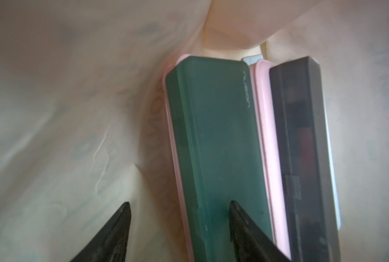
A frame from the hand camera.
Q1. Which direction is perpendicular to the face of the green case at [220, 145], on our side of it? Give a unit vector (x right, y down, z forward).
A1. x=0.53, y=-0.06, z=-0.84

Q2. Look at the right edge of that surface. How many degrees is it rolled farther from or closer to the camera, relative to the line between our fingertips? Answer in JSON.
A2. {"direction": "farther", "degrees": 26}

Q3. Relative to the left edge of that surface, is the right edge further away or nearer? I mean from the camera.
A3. Further away.

